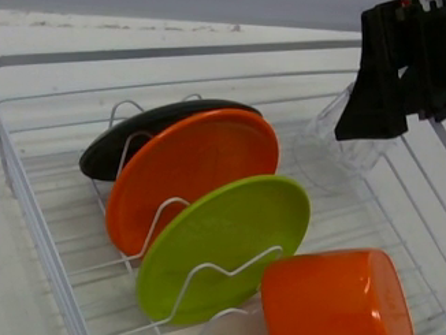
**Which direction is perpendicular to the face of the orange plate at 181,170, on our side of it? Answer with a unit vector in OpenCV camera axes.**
(0.50, 0.60, -0.62)

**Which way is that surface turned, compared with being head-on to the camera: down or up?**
Down.

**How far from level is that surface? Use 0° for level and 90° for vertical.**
73°.

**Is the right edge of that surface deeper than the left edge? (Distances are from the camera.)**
Yes.

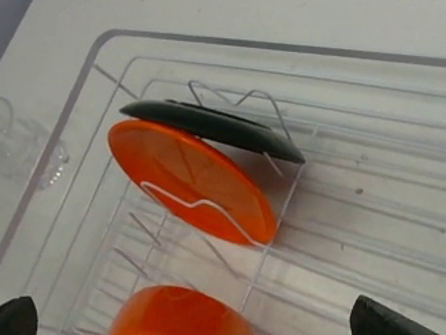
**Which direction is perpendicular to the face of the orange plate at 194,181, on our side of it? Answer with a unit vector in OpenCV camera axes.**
(-0.50, 0.74, -0.45)

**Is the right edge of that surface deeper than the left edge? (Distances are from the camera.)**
No.

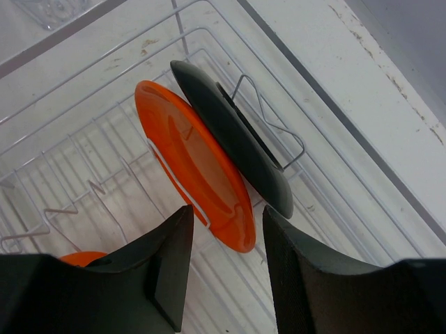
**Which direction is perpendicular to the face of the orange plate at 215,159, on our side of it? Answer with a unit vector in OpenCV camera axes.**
(-0.79, 0.51, -0.35)

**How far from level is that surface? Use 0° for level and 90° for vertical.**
75°.

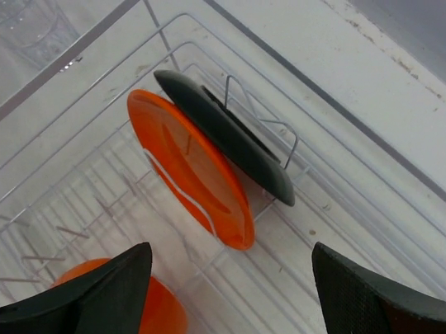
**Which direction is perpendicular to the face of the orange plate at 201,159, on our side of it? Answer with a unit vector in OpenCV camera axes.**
(-0.74, 0.57, -0.35)

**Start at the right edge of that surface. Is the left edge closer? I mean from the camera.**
No.

